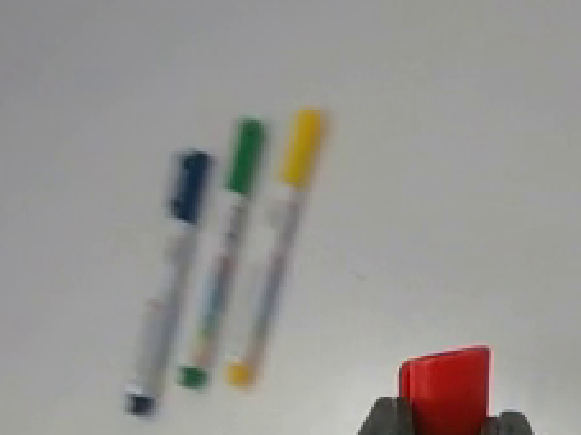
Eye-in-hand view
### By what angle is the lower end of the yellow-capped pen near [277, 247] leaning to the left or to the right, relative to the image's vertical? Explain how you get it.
Ends: lower [242, 387]; upper [312, 107]
Result: Left by 14°.

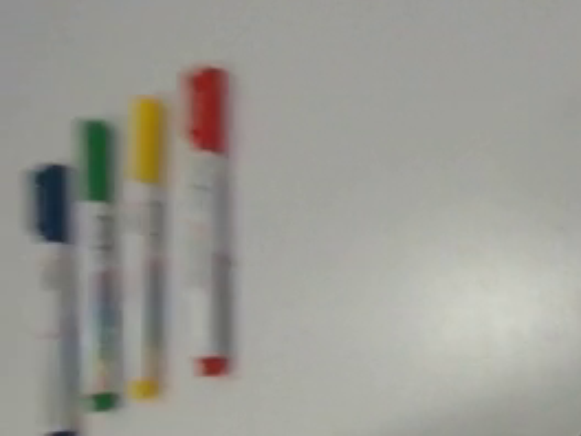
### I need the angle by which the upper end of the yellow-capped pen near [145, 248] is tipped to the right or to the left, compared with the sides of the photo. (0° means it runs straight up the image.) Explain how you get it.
Ends: upper [144, 97]; lower [147, 397]
Result: Left by 1°.

